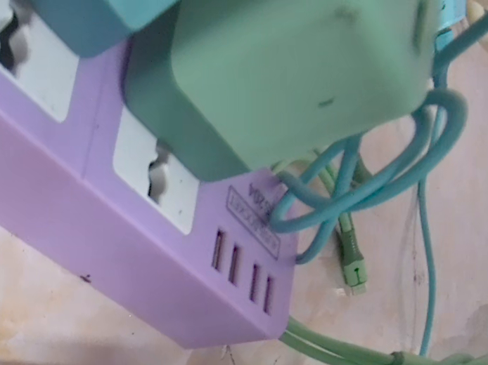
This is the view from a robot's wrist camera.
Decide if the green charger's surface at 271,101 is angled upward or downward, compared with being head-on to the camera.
Down
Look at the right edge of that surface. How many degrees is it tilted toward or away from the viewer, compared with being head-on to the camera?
Toward by 5°
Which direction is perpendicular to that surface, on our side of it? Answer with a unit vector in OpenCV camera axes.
x=-0.09, y=0.83, z=-0.55
